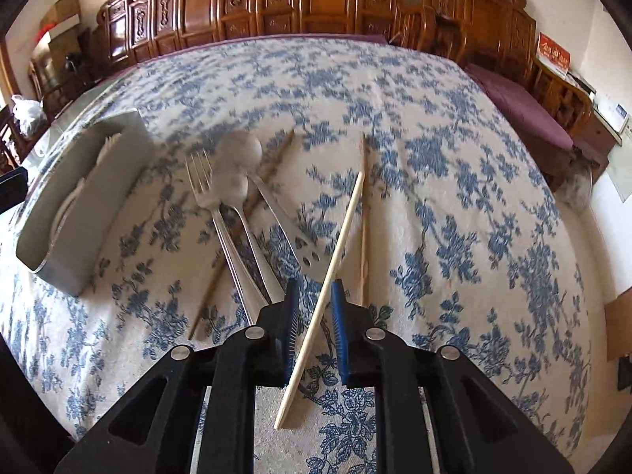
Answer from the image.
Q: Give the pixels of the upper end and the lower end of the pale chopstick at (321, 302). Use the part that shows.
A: (362, 171) and (275, 429)
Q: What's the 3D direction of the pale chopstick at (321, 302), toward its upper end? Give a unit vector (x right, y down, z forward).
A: [0.31, -0.82, 0.48]
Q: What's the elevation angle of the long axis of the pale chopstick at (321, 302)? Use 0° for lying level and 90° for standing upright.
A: 0 degrees.
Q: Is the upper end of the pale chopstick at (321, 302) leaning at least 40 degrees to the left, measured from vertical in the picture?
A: No.
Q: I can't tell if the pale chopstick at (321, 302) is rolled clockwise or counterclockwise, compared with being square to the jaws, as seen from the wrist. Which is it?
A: CW.
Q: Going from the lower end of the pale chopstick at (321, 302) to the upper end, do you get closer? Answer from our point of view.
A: No.
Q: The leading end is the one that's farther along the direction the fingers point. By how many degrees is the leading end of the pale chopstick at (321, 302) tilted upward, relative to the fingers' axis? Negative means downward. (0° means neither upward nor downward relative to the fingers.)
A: 43
